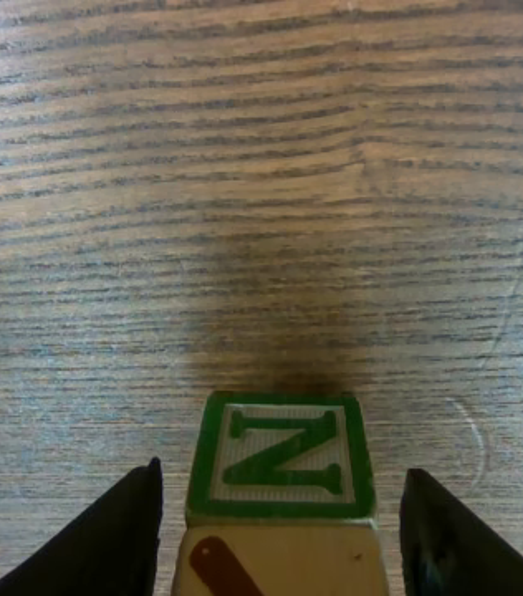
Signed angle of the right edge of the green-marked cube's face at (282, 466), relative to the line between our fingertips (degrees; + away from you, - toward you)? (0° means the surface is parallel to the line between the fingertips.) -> 2
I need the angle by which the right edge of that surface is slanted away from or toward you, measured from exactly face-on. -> away by 3 degrees
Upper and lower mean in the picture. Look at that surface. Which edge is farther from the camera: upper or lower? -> upper
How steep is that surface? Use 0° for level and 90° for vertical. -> 88 degrees
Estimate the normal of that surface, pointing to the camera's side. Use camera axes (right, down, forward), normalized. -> (0.02, -0.86, -0.51)
